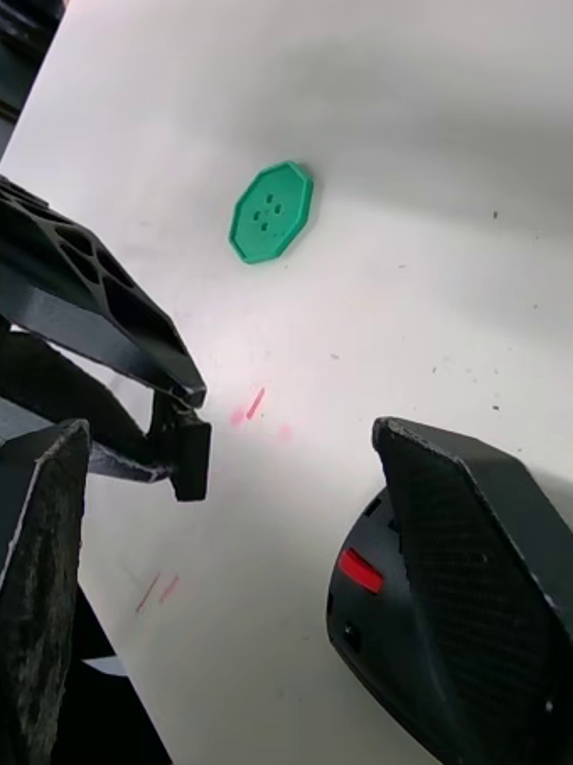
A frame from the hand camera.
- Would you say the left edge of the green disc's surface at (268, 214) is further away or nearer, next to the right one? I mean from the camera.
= Further away.
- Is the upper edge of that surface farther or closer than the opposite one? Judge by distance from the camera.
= Farther.
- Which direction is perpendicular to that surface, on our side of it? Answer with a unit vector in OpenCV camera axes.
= [-0.67, -0.23, -0.71]
